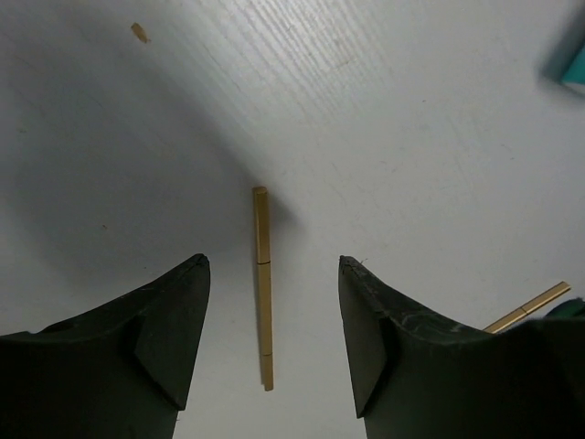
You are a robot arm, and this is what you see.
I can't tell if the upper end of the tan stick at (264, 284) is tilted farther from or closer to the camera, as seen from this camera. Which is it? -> Closer
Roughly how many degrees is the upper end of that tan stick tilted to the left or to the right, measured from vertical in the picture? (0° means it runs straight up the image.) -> Left by 2 degrees
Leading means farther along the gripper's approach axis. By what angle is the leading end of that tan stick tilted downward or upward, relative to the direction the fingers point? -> Up by 72 degrees
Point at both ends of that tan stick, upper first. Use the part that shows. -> (260, 187) and (268, 391)
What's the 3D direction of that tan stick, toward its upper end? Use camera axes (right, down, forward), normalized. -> x=0.02, y=-0.84, z=-0.54
